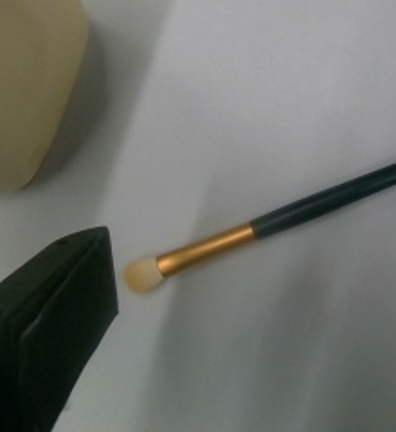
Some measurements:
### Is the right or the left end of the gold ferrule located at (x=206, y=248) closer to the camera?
right

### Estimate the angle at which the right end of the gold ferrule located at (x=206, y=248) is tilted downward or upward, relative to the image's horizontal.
up by 21°

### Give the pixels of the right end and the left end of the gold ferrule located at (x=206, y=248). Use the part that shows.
(x=253, y=230) and (x=158, y=267)

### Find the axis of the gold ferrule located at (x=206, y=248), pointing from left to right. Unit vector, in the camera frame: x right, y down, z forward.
x=0.91, y=-0.36, z=-0.18

